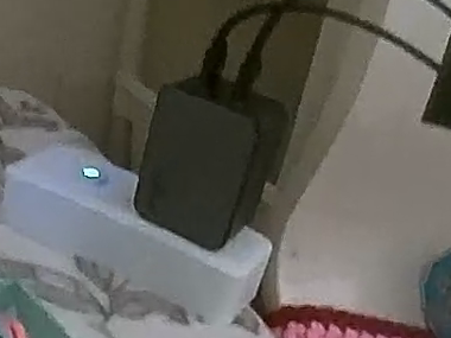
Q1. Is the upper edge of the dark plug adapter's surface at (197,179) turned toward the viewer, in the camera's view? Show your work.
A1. Normal (right, down, forward): (-0.33, 0.33, -0.88)
Result: yes

